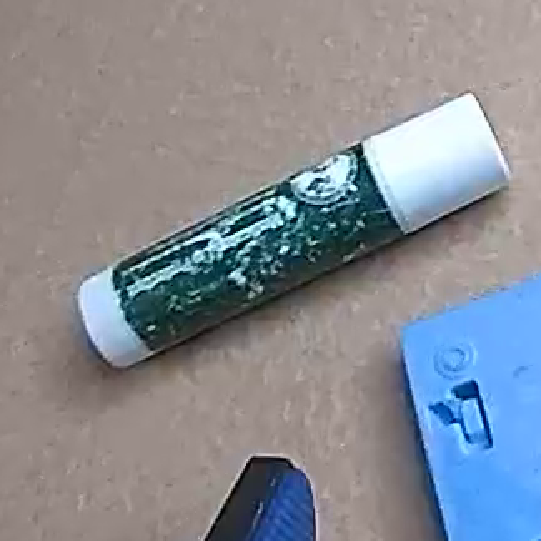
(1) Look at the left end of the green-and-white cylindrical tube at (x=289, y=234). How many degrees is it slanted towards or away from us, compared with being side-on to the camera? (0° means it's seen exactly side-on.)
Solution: 11 degrees away from us
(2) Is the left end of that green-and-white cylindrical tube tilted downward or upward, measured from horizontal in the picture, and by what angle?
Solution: 27 degrees downward
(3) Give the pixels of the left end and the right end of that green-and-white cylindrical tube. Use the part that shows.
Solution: (x=88, y=336) and (x=493, y=134)
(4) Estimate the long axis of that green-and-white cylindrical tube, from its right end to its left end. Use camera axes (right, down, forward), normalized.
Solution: (-0.88, 0.43, 0.22)
